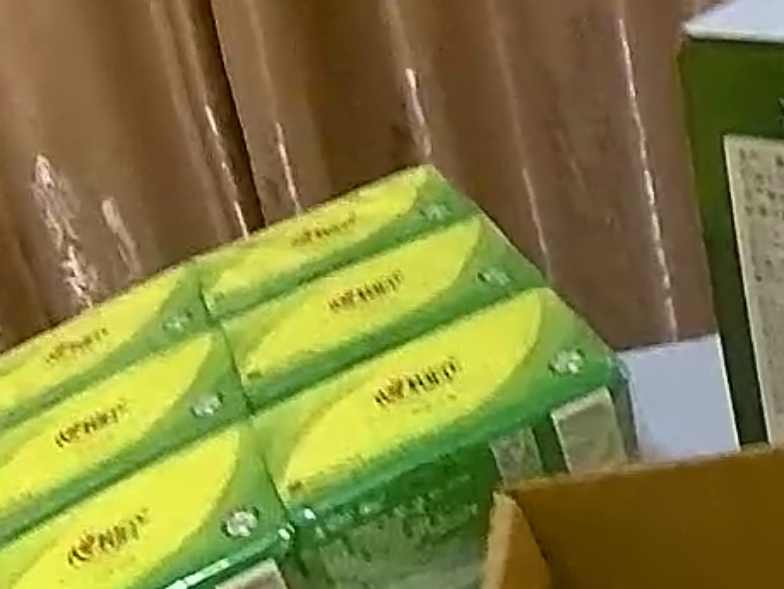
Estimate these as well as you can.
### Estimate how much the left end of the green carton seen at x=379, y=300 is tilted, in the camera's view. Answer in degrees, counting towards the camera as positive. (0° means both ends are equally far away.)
10

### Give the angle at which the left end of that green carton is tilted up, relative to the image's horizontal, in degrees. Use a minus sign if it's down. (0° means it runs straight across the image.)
-25

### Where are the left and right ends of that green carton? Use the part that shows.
x=235, y=369 and x=527, y=236

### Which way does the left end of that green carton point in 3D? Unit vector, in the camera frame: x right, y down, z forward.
x=-0.91, y=0.37, z=-0.17

